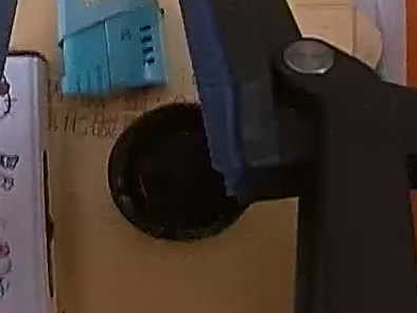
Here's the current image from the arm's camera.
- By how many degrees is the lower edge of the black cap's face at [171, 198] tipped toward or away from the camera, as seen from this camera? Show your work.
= Normal (right, down, forward): x=-0.07, y=-0.01, z=-1.00
Result: 3 degrees away
